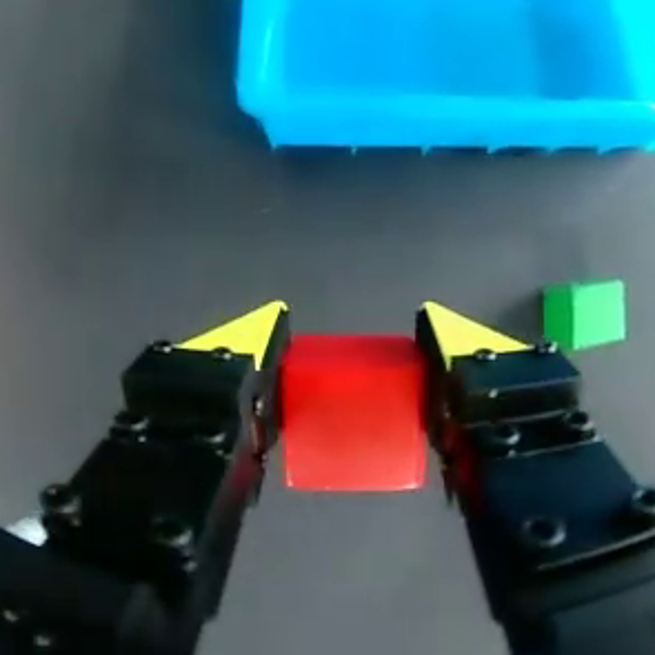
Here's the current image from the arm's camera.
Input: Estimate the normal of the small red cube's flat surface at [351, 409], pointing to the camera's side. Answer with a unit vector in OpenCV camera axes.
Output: (-0.12, 0.03, -0.99)
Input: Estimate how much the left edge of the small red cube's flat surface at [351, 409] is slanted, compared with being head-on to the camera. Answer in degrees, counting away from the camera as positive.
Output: 4
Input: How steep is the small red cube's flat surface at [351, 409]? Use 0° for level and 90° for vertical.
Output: 9 degrees
